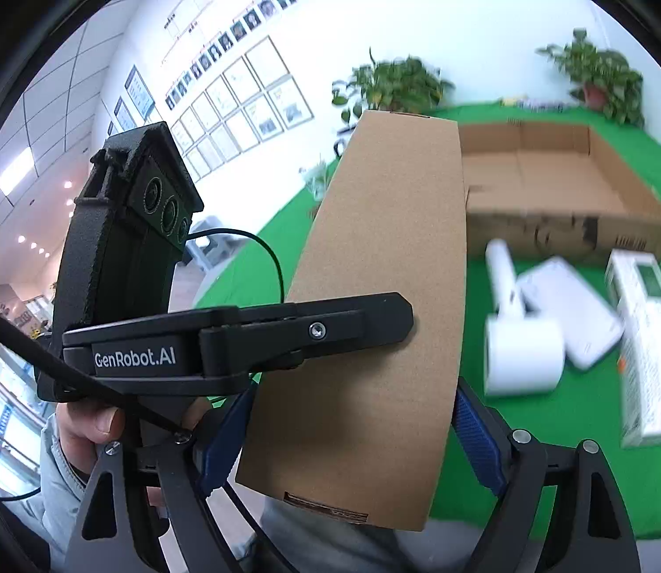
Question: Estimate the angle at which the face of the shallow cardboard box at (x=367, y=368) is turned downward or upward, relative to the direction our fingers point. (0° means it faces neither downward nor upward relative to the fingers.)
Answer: 35 degrees up

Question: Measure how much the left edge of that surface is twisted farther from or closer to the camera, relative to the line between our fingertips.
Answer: 6 degrees farther

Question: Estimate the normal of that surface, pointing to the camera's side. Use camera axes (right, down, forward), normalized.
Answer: [-0.18, -0.42, -0.89]

